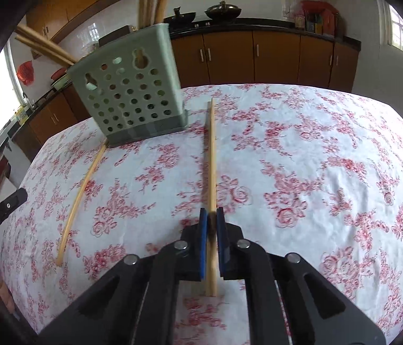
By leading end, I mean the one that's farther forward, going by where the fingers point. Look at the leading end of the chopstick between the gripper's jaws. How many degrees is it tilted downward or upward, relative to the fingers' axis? Up by 37°
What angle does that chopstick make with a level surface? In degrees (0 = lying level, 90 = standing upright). 0°
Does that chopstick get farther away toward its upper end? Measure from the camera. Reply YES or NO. YES
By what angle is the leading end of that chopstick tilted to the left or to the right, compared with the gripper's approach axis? 0°
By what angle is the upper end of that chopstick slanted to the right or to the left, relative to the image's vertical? 0°
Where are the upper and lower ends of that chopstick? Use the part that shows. 211,98 and 212,296
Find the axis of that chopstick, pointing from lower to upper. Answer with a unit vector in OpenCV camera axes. x=0.04, y=-0.78, z=0.63
